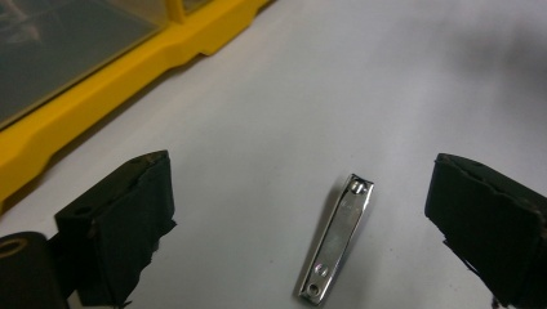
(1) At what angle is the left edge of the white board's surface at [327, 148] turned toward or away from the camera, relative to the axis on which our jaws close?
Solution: Toward by 4°
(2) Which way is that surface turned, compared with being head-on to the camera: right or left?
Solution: Right
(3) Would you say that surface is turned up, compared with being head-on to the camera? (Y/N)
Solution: Y
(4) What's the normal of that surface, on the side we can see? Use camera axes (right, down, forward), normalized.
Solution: (0.07, -0.58, -0.81)
